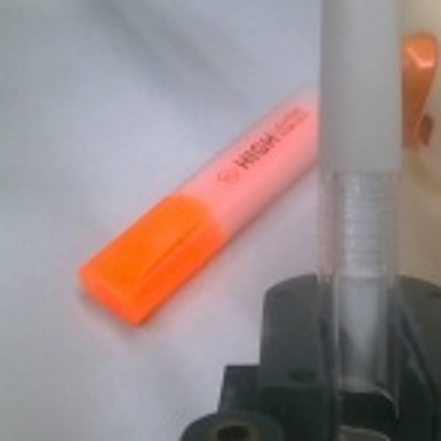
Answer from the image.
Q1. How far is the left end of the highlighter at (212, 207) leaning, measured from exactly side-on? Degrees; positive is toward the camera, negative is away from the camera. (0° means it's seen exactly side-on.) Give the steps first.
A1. Ends: left (101, 307); right (323, 107)
Axis, right to left (right, down, forward): [-0.63, 0.59, -0.51]
Result: 33

